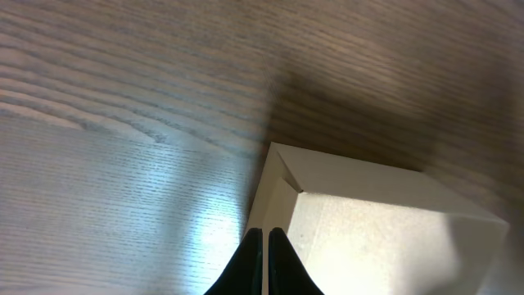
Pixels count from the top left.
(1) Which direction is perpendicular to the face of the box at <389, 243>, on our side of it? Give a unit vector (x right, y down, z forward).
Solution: [0.14, 0.28, -0.95]
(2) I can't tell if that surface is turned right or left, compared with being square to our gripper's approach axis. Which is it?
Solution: Right
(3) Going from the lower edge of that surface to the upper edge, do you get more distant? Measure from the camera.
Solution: Nope
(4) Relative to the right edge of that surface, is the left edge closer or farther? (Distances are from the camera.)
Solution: Closer
